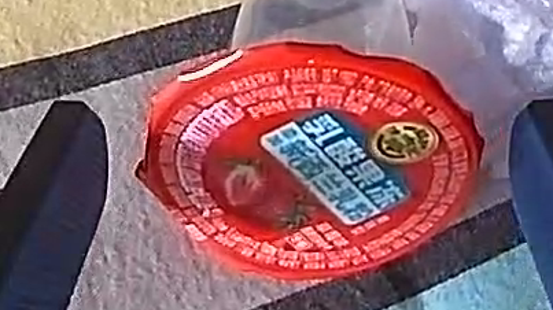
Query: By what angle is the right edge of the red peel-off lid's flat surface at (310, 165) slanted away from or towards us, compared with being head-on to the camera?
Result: Away from us by 2 degrees
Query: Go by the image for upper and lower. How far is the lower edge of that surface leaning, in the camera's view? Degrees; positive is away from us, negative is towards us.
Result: 45
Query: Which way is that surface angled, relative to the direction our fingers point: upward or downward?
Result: Downward
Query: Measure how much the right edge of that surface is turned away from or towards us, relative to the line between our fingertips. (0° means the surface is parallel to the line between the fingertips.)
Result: Away from us by 1 degree
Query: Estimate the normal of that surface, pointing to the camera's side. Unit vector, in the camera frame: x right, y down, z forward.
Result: x=0.00, y=0.69, z=-0.72
